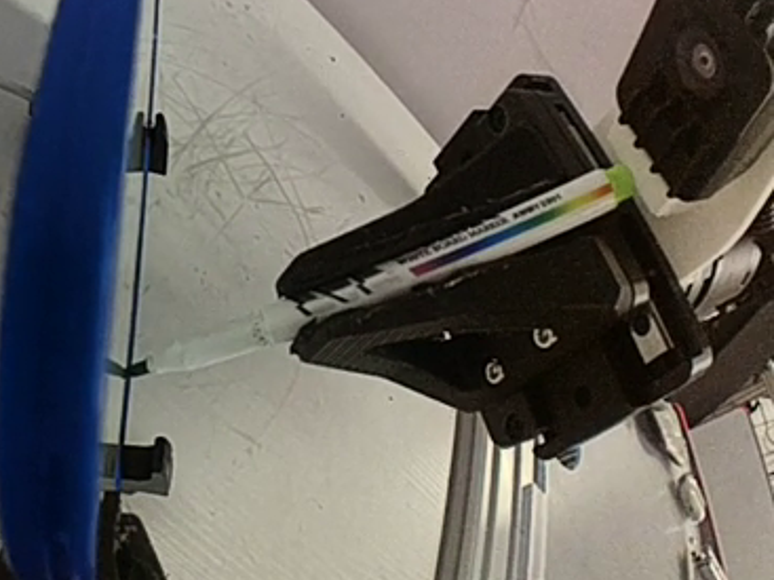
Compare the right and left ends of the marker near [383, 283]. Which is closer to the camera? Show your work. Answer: Ends: right [631, 175]; left [129, 373]
Axis, left to right (right, down, forward): [0.92, -0.35, 0.16]
Result: Left.
